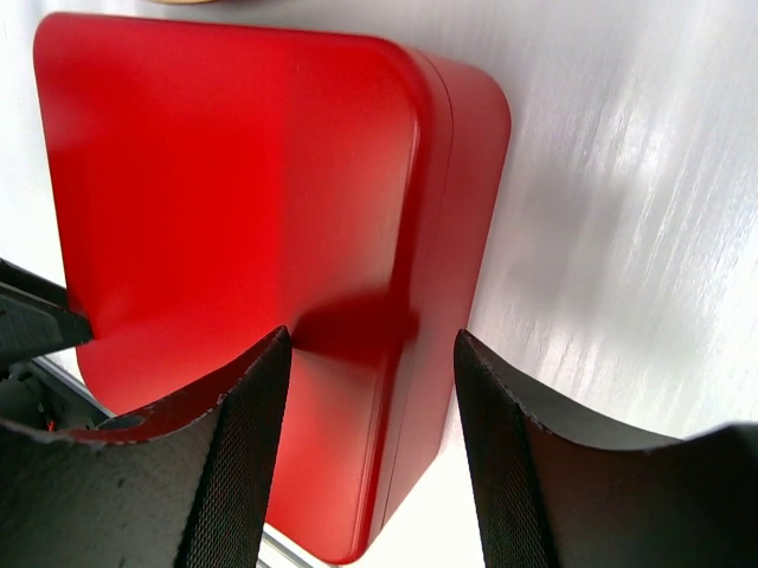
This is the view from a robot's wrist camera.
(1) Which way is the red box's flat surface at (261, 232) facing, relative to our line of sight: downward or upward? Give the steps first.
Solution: Normal (right, down, forward): [-0.52, 0.27, -0.81]
Result: down
